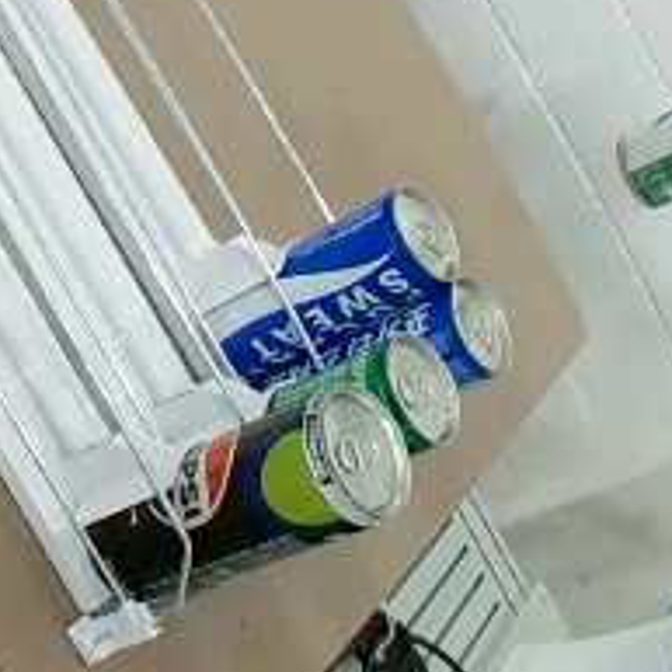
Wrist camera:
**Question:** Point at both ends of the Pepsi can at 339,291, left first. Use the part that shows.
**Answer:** 230,364 and 447,217

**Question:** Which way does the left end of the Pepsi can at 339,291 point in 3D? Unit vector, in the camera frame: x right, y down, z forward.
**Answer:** [-0.71, 0.46, 0.54]

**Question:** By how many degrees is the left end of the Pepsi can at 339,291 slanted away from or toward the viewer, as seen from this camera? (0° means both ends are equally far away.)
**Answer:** 32° away

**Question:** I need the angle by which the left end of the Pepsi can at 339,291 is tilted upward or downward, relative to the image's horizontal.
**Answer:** 34° down

